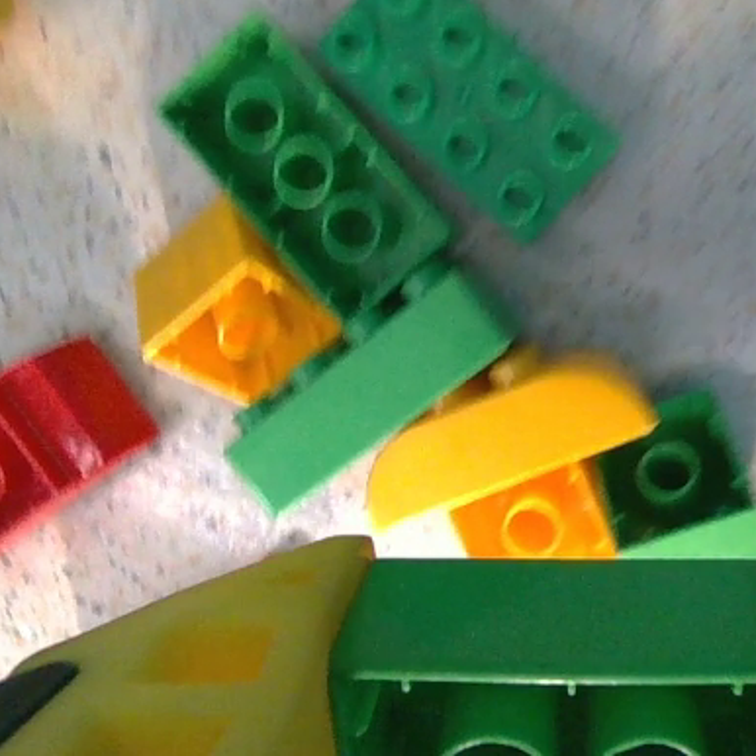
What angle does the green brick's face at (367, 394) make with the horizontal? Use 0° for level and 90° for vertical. 0 degrees
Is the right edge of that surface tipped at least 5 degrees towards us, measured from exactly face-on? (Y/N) Y
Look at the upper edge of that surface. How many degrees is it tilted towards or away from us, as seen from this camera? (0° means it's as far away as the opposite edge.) Towards by 13 degrees
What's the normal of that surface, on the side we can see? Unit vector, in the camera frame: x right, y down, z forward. x=-0.28, y=0.19, z=-0.94
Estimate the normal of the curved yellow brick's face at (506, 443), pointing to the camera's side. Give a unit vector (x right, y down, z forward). x=-0.28, y=0.20, z=-0.94
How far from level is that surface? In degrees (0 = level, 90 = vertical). 0 degrees
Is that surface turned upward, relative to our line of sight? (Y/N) N
